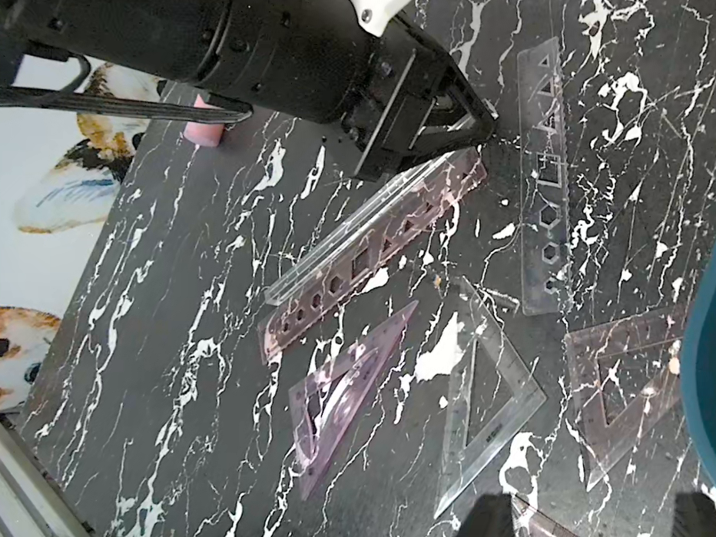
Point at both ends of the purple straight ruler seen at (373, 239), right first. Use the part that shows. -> (477, 150) and (250, 344)
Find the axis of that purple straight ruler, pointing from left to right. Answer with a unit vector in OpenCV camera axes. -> (0.63, -0.54, -0.56)
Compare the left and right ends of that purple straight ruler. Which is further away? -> left
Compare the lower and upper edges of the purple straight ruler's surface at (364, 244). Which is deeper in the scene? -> upper
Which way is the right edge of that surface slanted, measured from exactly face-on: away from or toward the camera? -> toward
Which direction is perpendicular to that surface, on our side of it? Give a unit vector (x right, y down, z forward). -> (-0.74, -0.21, -0.64)
